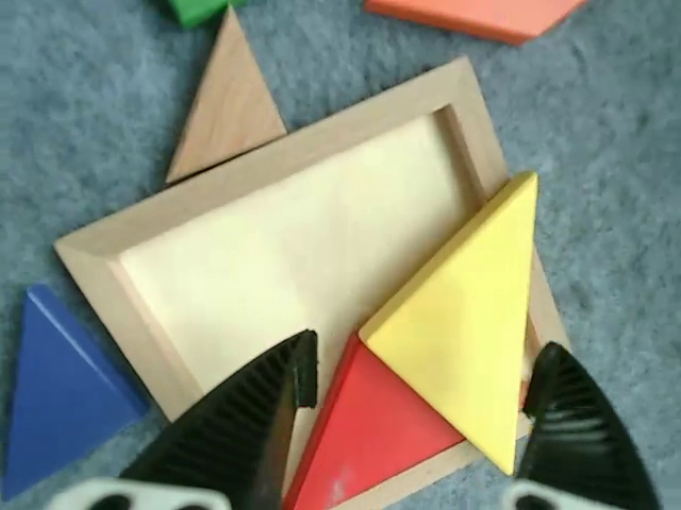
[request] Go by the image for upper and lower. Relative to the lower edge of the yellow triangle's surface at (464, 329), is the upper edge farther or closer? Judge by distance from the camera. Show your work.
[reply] Normal (right, down, forward): [0.15, 0.21, -0.97]
Result: closer
